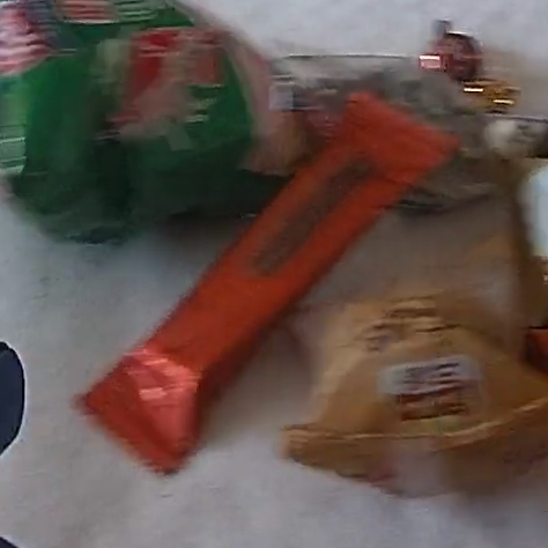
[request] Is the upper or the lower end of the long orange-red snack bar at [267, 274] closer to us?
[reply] the lower end
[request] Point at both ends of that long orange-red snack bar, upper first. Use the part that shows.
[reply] [415, 106] and [118, 439]
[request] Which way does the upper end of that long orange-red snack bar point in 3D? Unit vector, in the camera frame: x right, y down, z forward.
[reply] (0.64, -0.72, 0.26)
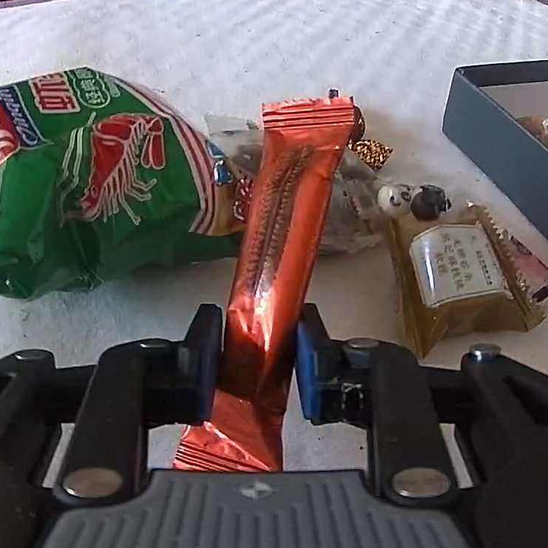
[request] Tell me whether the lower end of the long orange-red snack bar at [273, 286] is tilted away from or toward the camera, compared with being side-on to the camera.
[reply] toward the camera
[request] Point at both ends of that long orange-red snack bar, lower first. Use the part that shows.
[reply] [231, 482] and [313, 87]
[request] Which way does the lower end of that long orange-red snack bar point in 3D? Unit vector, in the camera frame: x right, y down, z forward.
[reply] (-0.20, 0.95, -0.25)
